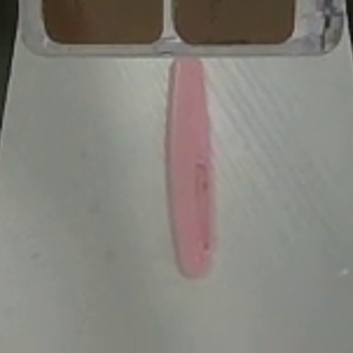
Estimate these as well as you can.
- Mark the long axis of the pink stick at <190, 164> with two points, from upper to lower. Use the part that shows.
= <185, 59> and <195, 277>
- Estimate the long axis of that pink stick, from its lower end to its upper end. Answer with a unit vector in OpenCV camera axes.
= [-0.05, -1.00, 0.01]
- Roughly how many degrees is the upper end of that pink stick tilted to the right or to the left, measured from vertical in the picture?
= left by 3 deg
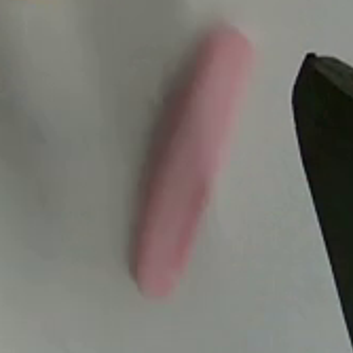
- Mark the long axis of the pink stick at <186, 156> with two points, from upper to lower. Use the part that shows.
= <227, 24> and <144, 293>
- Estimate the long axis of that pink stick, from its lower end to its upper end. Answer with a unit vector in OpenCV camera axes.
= [0.28, -0.86, -0.43]
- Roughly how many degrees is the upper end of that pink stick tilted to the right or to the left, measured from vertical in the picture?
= right by 17 deg
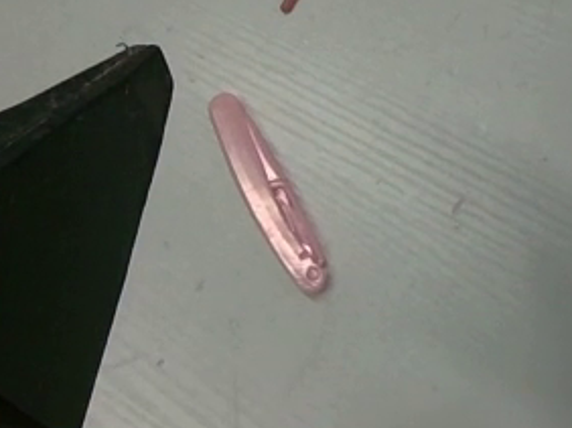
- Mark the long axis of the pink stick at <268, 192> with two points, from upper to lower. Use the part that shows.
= <215, 96> and <323, 291>
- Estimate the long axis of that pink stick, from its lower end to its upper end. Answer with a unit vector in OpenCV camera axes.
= [-0.50, -0.85, 0.19]
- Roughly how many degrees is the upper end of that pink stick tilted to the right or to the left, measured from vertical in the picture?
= left by 29 deg
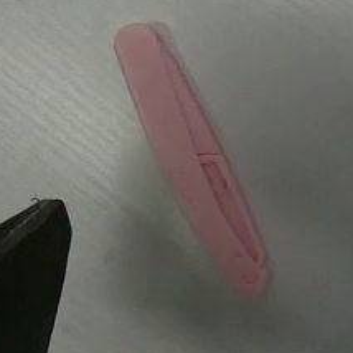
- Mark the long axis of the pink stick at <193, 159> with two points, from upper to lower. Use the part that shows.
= <132, 23> and <255, 297>
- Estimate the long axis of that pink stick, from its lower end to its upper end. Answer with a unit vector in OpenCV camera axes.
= [-0.41, -0.91, -0.11]
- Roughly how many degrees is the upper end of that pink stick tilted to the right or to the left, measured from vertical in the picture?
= left by 24 deg
